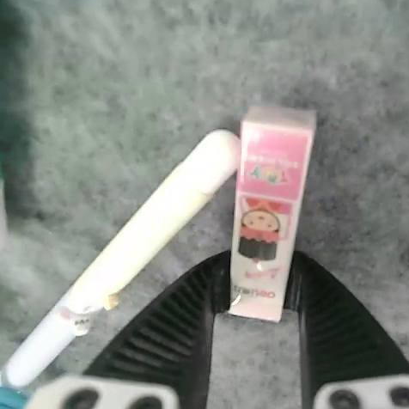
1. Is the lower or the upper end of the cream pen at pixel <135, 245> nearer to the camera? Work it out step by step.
Ends: upper <237, 137>; lower <6, 383>
Axis, lower to upper (right, down, forward): (0.61, -0.62, -0.49)
Result: the upper end
